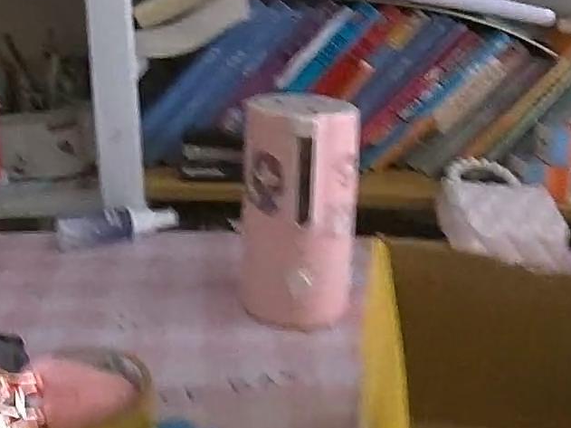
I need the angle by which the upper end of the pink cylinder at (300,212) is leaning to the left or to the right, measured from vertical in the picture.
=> 1° right
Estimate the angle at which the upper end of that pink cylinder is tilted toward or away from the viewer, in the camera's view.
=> 20° toward
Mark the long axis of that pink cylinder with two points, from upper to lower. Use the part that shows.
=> (300,95) and (296,329)
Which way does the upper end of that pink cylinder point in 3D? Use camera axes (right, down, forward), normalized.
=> x=0.02, y=-0.94, z=-0.34
